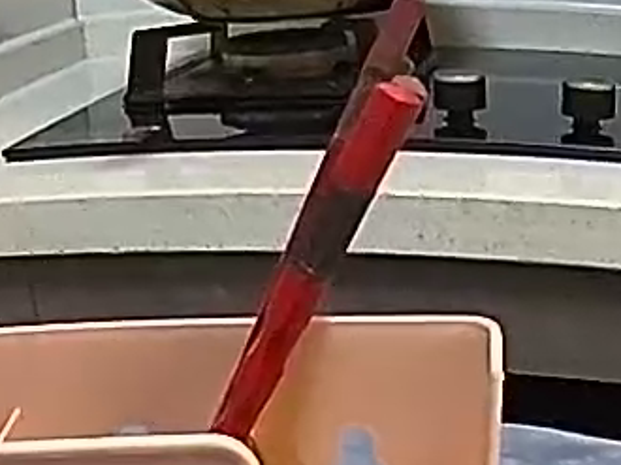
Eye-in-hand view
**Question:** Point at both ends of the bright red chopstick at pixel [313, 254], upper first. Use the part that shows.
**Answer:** [402, 73] and [228, 437]

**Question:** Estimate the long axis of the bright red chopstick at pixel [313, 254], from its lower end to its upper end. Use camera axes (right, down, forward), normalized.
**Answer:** (0.39, -0.85, -0.36)

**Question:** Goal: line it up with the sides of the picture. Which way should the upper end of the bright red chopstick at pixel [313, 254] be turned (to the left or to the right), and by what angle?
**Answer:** Turn it left by 26 degrees

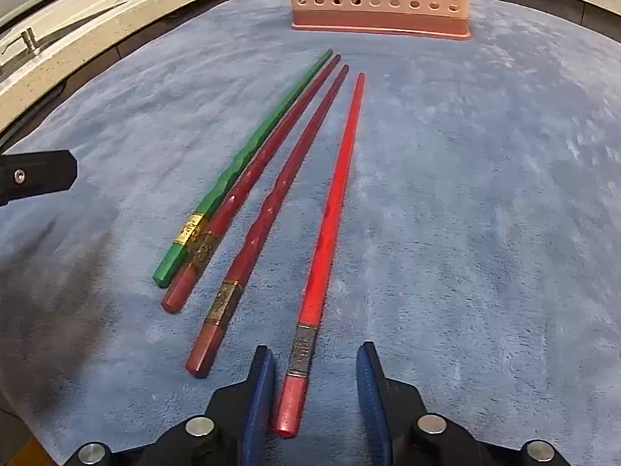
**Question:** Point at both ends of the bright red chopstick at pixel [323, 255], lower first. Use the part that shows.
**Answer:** [284, 438] and [362, 73]

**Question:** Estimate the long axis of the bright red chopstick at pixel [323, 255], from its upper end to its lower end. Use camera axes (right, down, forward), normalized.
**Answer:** (-0.19, 0.75, -0.63)

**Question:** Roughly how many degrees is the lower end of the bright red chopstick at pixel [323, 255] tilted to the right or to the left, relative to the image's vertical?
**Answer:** Left by 12 degrees

